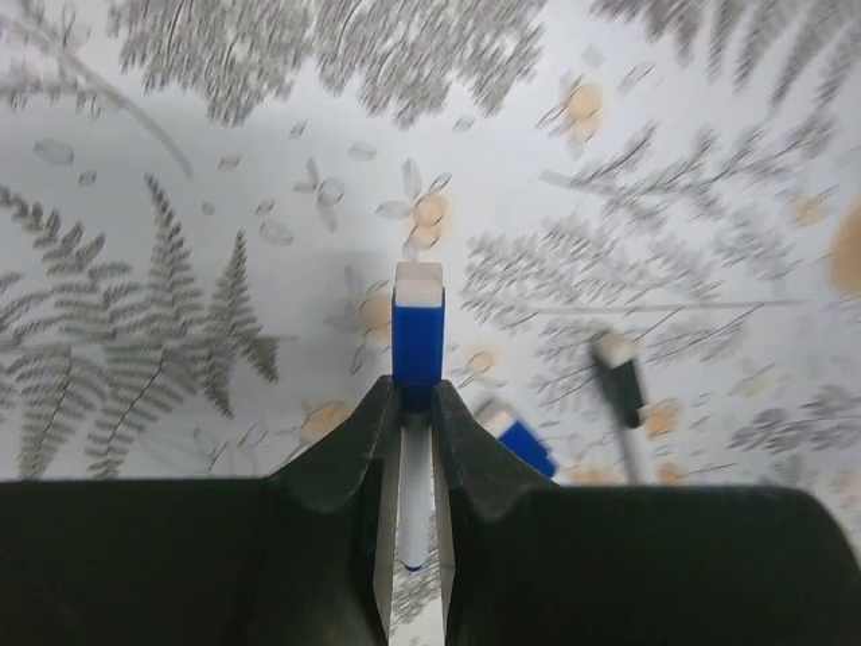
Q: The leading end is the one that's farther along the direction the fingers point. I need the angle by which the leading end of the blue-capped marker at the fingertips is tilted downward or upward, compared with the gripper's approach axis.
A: 73° upward.
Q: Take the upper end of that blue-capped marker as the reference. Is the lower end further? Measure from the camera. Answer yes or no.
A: Yes.
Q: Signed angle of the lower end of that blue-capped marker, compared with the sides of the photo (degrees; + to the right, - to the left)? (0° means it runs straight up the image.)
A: 0
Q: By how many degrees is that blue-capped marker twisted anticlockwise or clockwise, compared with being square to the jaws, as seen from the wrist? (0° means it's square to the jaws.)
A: 0°.
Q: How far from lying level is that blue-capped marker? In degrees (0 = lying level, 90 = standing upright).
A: 13°.
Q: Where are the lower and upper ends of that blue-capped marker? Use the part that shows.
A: x=415, y=569 and x=417, y=262
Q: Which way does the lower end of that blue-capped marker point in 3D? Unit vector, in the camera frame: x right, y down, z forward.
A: x=-0.02, y=0.84, z=0.54
